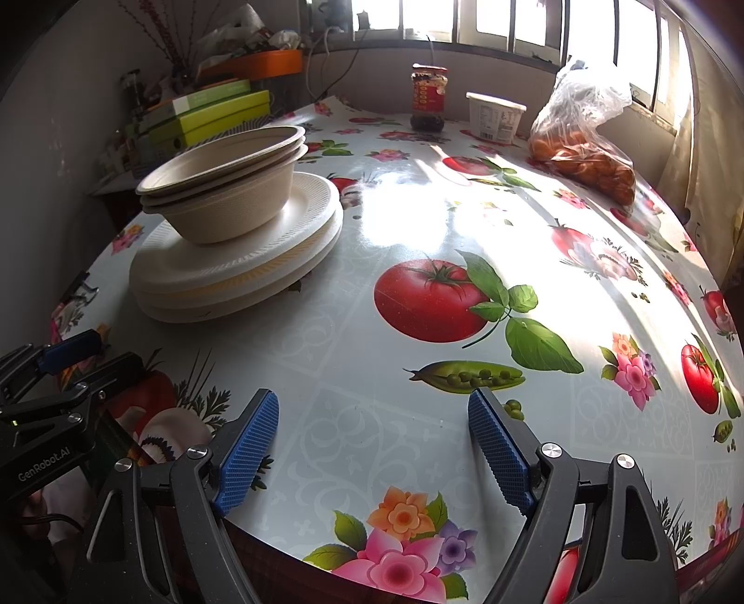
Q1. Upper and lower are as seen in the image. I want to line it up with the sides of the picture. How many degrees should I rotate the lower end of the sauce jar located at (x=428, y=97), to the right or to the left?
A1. turn it 2° to the right

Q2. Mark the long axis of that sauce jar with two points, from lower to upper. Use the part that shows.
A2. (x=426, y=131) and (x=428, y=64)

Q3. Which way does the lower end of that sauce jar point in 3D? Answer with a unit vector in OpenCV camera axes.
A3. x=0.03, y=0.69, z=0.72

